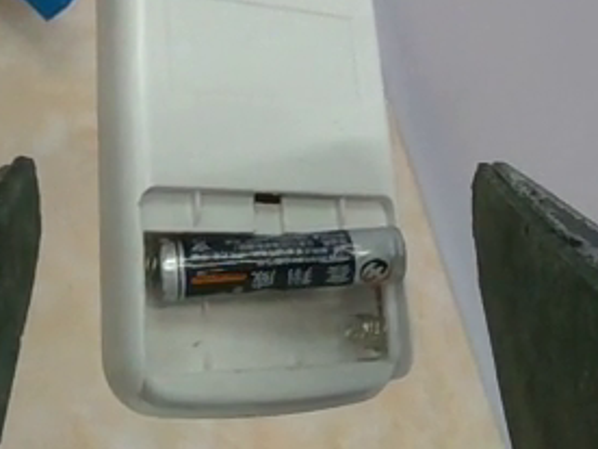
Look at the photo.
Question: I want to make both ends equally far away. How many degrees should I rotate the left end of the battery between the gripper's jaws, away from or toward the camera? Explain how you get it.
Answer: Ends: left (148, 269); right (405, 257)
Axis, right to left (right, down, forward): [-0.92, 0.03, -0.39]
Result: Turn it away from the camera by 22°.

